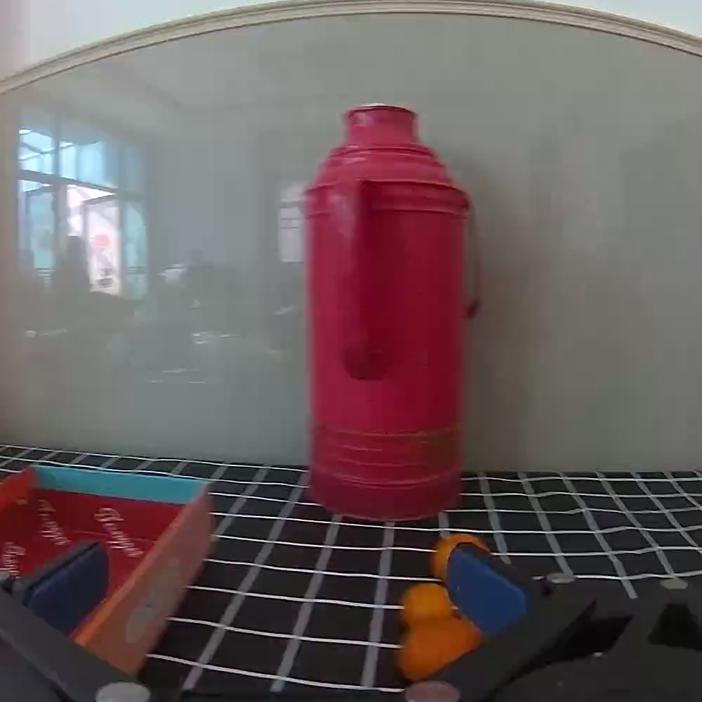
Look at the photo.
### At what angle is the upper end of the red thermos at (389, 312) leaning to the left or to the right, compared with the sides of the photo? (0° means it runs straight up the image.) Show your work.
Ends: upper (381, 105); lower (385, 520)
Result: To the left by 1°.

